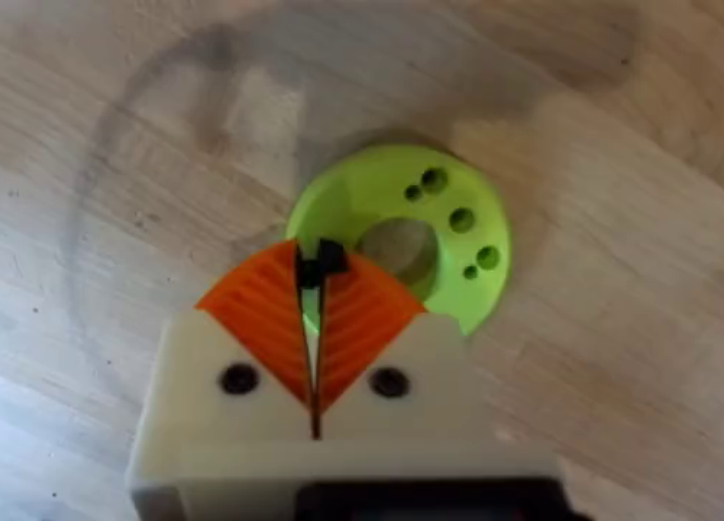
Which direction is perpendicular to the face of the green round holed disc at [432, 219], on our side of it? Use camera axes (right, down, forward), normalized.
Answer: [0.14, 0.29, -0.95]
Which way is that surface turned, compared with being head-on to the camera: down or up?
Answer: down
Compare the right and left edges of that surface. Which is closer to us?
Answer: the left edge
